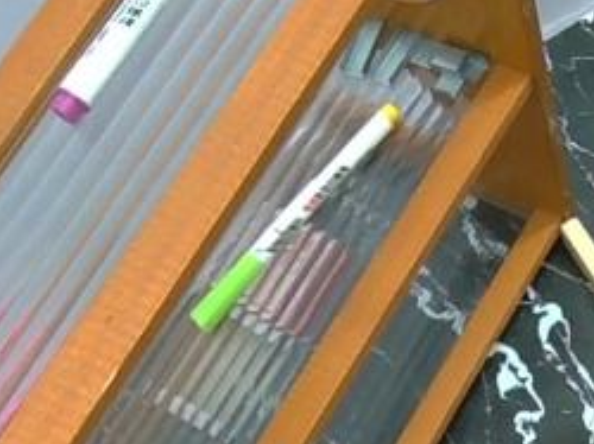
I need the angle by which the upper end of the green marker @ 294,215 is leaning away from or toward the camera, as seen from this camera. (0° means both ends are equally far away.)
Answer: 8 deg away from the camera
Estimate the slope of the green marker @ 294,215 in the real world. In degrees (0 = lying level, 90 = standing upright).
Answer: 1 deg
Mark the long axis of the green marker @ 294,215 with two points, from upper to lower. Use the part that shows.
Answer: 395,107 and 195,324
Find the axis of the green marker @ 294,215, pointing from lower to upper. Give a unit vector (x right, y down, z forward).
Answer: x=0.67, y=-0.73, z=0.13
